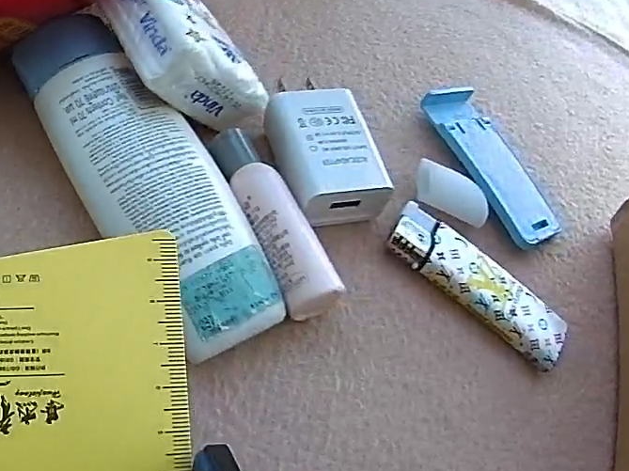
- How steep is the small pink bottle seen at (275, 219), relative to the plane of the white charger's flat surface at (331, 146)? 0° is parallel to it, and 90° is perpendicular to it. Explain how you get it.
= Ends: upper (221, 130); lower (324, 311)
Axis, lower to upper (right, down, forward): x=-0.46, y=-0.78, z=0.42
Other normal: x=0.26, y=-0.48, z=-0.84
Result: 5°
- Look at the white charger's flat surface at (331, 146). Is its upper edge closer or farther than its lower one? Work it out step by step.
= Normal (right, down, forward): x=0.26, y=-0.48, z=-0.84
Result: Farther
